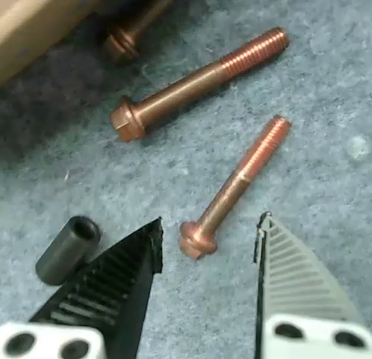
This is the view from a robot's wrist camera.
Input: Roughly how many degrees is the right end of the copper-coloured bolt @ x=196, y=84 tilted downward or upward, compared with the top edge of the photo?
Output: Up by 29°.
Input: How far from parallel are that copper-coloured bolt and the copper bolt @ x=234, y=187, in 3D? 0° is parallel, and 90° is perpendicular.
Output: 32°.
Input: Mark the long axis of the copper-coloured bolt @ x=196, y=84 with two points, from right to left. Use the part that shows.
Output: x=286, y=34 and x=115, y=129
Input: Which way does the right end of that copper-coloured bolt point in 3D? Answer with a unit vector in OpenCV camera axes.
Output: [0.88, -0.45, -0.12]
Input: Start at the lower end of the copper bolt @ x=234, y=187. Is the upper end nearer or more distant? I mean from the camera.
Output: Nearer.
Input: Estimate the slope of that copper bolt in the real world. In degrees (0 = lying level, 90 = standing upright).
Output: 2°.
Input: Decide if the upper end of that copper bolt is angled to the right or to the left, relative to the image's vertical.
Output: Right.
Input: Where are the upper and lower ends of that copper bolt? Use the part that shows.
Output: x=284, y=117 and x=186, y=254
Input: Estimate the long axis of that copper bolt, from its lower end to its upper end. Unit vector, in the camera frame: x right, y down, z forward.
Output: [0.51, -0.79, -0.33]
